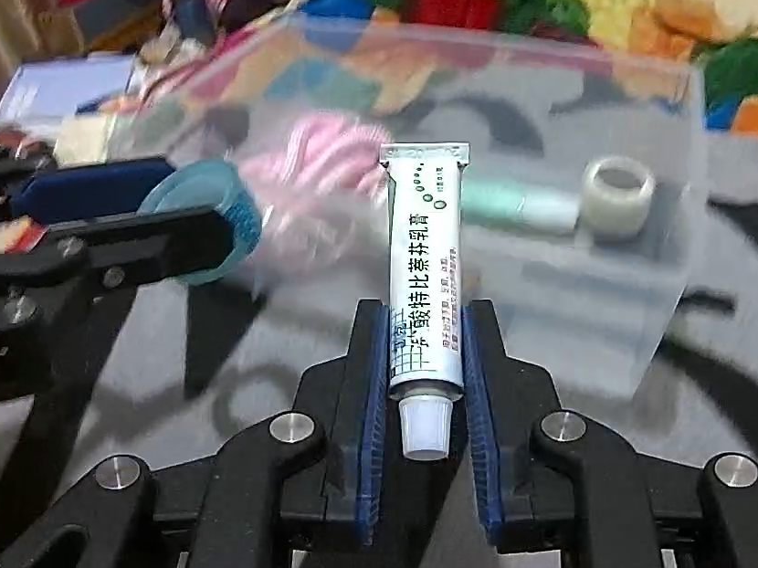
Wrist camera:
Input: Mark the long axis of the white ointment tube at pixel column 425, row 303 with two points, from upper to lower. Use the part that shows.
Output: column 422, row 143 and column 429, row 462
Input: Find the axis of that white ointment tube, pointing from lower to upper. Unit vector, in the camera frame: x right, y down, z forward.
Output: (0.03, -0.86, 0.51)
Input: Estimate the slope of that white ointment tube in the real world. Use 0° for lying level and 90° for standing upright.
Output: 14 degrees
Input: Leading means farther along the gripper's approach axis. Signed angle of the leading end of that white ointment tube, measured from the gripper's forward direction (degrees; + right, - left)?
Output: -1
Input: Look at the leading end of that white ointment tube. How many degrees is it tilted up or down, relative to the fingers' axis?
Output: up by 34 degrees
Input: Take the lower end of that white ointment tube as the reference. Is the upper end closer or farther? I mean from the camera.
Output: farther
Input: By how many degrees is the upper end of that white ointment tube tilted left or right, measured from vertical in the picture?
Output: left by 1 degree
